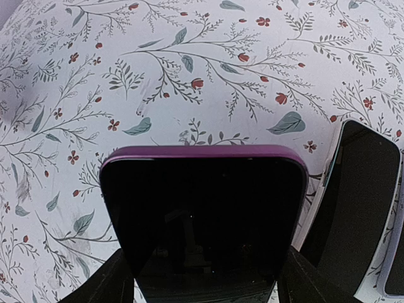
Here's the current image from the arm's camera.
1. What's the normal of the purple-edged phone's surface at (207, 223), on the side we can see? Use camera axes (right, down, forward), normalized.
(0.00, 0.37, -0.93)
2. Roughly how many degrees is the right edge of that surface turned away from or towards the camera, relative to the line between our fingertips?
0°
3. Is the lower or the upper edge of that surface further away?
lower
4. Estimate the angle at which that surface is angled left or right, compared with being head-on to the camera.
right by 2°
